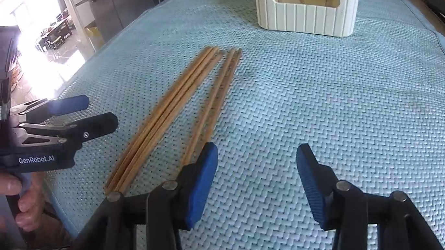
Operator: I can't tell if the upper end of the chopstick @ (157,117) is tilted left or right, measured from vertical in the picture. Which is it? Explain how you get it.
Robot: Ends: upper (216,46); lower (106,193)
Result: right
